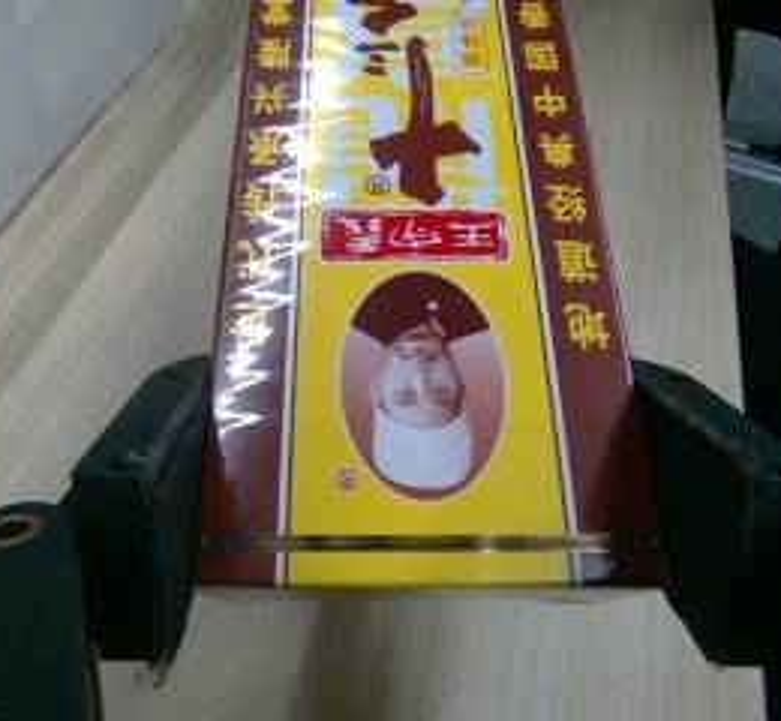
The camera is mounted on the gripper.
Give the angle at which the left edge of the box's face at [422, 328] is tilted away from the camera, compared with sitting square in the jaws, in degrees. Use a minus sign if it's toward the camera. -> 0
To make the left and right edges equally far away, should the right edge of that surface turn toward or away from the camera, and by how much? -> Turn it 5 degrees toward the camera.
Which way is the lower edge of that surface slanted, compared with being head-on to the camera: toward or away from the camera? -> Toward.
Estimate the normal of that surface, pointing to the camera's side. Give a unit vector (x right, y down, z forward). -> x=0.04, y=-0.39, z=-0.92
